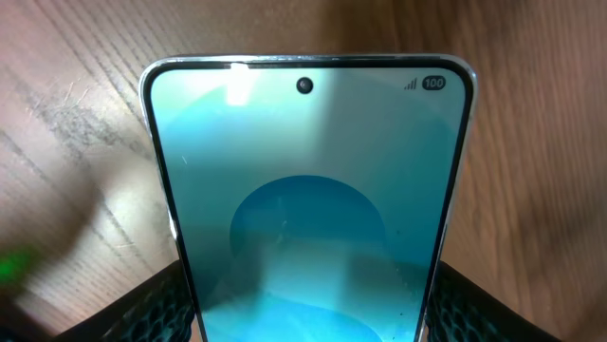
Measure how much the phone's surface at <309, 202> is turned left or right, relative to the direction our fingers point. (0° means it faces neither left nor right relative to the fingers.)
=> 3° left.
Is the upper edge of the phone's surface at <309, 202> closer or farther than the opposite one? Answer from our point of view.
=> Closer.
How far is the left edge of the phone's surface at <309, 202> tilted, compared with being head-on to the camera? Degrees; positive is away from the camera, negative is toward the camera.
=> 3
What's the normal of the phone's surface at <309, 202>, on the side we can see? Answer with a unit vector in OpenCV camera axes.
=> [-0.06, 0.40, -0.91]
